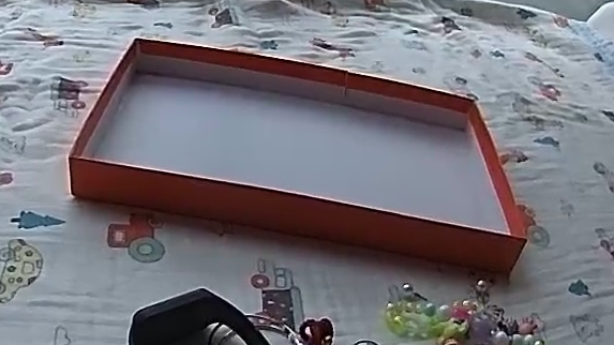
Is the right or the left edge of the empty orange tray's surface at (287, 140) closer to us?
Left
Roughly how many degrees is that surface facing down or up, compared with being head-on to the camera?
Up by 58°
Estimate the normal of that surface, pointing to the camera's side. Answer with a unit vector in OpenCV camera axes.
x=0.19, y=-0.80, z=-0.56
